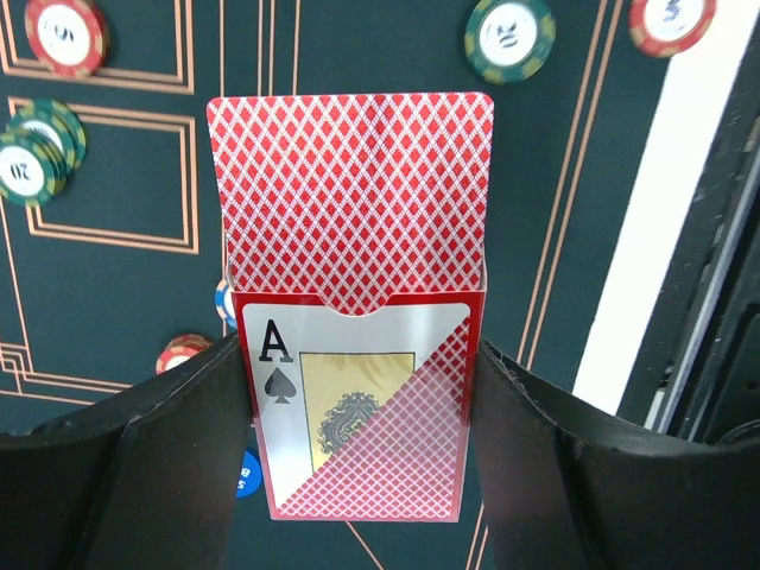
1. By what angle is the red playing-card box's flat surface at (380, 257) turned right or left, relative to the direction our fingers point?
1 degree left
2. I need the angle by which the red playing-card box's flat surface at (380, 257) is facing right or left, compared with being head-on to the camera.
2 degrees left
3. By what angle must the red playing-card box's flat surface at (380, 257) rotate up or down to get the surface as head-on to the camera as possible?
Turn it 19 degrees up
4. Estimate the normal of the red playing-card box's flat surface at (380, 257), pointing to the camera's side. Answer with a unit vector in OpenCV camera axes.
[-0.03, 0.39, -0.92]
